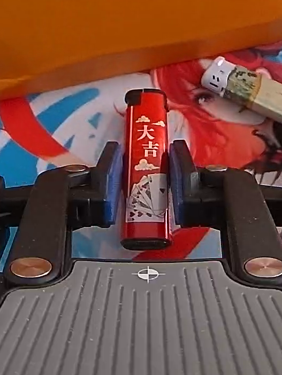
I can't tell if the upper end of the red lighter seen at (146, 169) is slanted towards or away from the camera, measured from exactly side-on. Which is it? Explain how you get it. Ends: upper (149, 88); lower (142, 249)
Axis, lower to upper (right, down, forward): x=0.04, y=-0.93, z=0.37
Result: away
